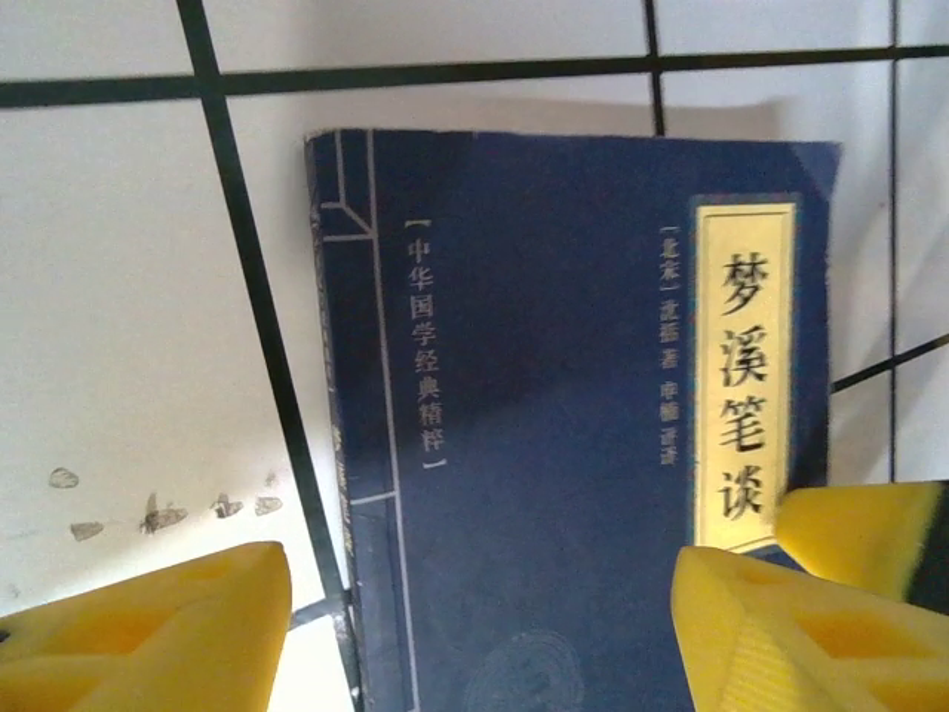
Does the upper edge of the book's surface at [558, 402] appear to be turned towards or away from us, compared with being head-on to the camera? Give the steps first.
Normal (right, down, forward): [0.42, 0.13, -0.90]
Result: towards us
